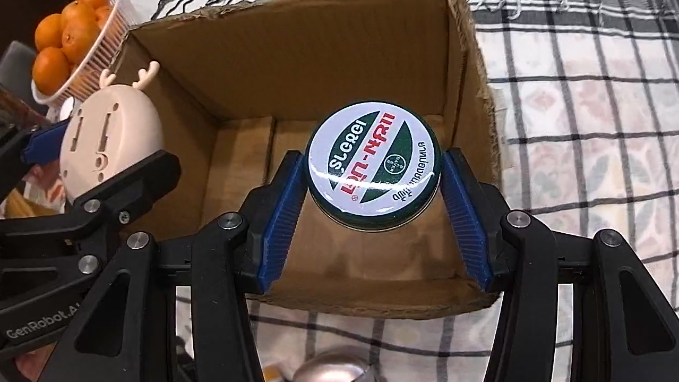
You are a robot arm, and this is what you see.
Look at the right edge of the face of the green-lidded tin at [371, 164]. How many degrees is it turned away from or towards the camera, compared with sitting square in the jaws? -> 3° towards the camera.
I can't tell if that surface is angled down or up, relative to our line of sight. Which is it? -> Up.
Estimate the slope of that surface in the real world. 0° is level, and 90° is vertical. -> 10°.
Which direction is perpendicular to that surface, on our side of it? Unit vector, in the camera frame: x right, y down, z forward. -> [-0.13, -0.34, -0.93]
